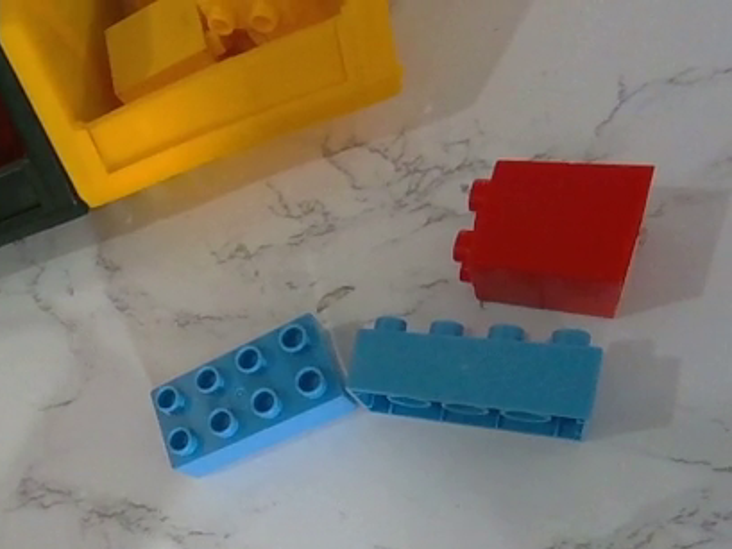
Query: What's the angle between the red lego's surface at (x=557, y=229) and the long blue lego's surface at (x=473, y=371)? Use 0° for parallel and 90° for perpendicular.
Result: 3 degrees.
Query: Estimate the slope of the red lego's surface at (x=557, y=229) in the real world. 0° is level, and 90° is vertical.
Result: 3 degrees.
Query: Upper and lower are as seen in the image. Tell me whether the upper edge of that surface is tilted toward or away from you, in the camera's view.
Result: Away.
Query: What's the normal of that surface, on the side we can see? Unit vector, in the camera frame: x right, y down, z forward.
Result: x=-0.24, y=-0.34, z=-0.91
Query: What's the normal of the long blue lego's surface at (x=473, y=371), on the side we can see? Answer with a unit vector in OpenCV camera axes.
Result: x=-0.22, y=-0.39, z=-0.89
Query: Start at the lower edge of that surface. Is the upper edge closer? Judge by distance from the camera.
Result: No.
